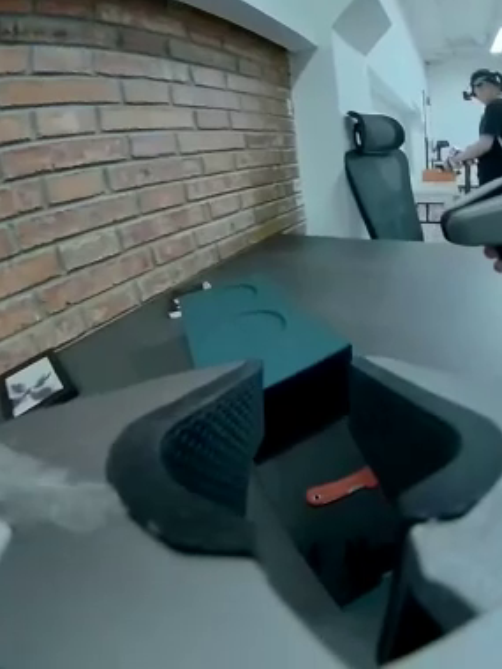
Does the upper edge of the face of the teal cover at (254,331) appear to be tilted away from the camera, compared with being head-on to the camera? Yep
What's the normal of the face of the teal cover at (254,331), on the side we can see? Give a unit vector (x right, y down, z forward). [-0.17, -0.78, -0.61]
